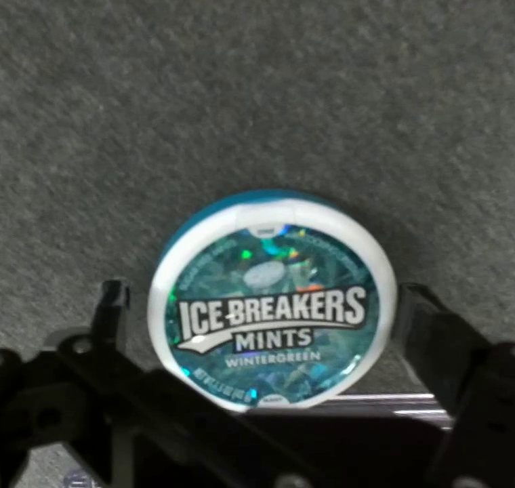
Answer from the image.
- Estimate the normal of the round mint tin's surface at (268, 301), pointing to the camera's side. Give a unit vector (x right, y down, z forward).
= [0.13, 0.39, -0.91]
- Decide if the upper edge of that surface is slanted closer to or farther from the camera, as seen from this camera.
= closer to the camera
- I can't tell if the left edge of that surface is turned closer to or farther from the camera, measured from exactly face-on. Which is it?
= closer to the camera
